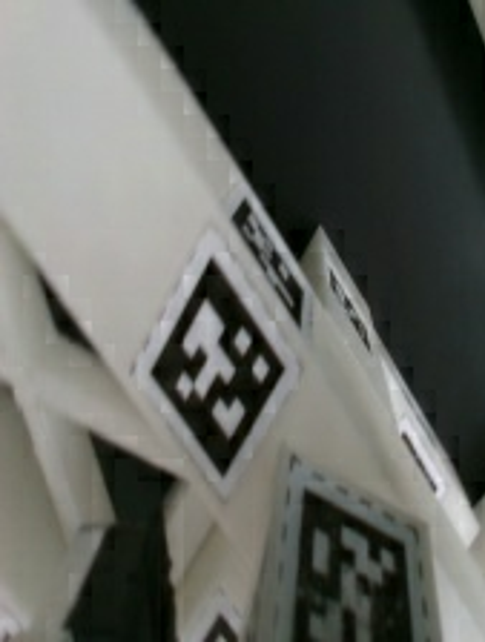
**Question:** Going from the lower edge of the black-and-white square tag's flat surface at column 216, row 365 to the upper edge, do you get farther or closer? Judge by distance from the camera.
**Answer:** Closer

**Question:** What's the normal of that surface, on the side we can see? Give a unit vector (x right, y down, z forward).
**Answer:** [-0.14, 0.29, -0.95]

